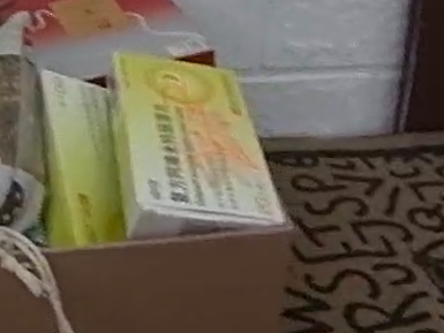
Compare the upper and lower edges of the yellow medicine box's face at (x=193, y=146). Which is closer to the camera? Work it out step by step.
Normal (right, down, forward): x=0.30, y=-0.77, z=-0.57
Result: lower
